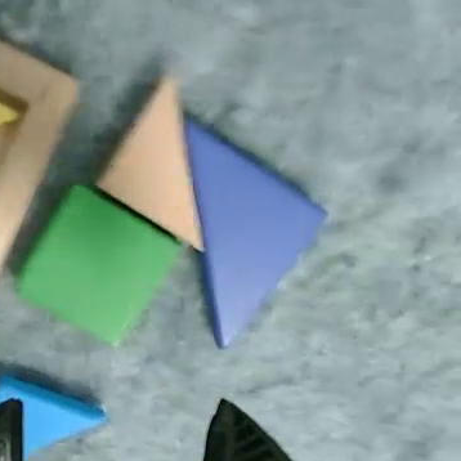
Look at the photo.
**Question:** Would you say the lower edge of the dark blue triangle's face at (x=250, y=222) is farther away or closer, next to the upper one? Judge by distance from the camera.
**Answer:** farther away

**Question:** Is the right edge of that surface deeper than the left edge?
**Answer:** yep

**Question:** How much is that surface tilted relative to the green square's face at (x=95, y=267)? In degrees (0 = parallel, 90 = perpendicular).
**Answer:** 3°

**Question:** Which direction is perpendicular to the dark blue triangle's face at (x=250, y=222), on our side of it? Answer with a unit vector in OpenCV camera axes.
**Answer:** (0.28, 0.20, -0.94)

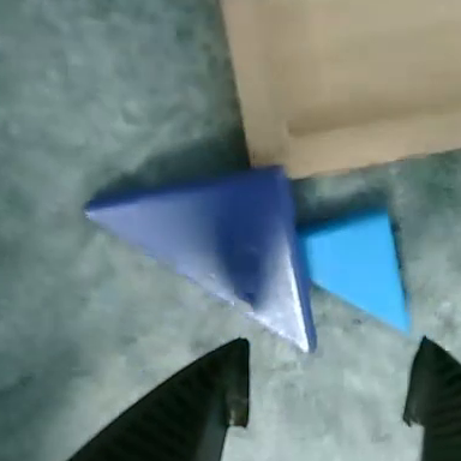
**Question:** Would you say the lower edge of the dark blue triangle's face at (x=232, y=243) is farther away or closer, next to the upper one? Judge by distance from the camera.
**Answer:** farther away

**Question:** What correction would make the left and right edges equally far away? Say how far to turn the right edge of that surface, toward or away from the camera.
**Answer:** turn it 7° away from the camera

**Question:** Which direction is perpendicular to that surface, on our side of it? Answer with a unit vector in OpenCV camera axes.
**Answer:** (-0.11, 0.38, -0.92)

